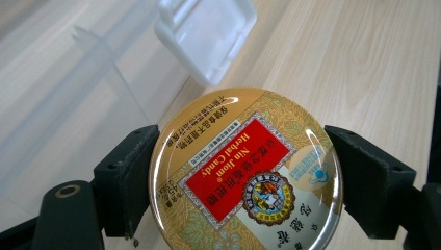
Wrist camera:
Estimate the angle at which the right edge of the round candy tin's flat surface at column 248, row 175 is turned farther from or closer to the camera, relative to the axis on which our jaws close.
0 degrees.
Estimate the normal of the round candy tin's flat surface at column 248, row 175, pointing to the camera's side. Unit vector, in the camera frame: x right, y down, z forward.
x=0.00, y=-0.30, z=-0.95
